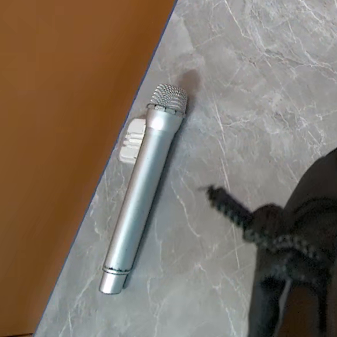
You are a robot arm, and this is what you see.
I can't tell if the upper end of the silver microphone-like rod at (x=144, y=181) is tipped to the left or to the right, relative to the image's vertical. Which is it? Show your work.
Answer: Ends: upper (x=172, y=85); lower (x=110, y=294)
Result: right
